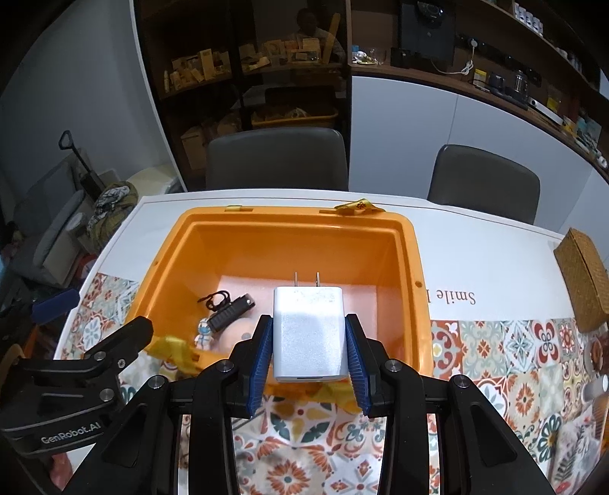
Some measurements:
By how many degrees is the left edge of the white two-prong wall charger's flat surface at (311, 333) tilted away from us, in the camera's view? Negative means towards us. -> 1
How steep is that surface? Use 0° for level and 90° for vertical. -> 12 degrees
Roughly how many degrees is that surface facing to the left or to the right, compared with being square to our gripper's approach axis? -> to the left by 3 degrees
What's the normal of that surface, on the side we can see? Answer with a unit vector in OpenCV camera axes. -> [-0.04, -0.48, -0.88]
